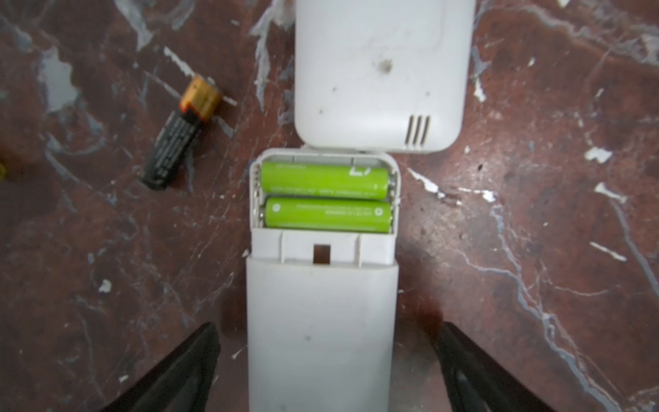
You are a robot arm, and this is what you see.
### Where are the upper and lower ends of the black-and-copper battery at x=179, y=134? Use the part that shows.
x=209, y=81 and x=149, y=188

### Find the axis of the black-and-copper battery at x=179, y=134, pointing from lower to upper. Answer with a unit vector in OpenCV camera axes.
(0.59, -0.79, -0.14)

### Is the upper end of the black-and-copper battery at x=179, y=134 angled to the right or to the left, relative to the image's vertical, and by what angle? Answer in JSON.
{"direction": "right", "degrees": 29}

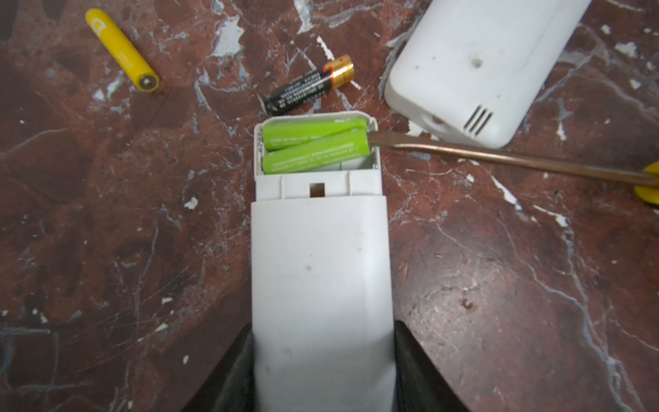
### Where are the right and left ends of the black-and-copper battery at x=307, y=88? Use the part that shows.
x=353, y=64 and x=264, y=110

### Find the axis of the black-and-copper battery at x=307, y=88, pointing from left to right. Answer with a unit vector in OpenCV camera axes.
(0.91, -0.41, -0.04)

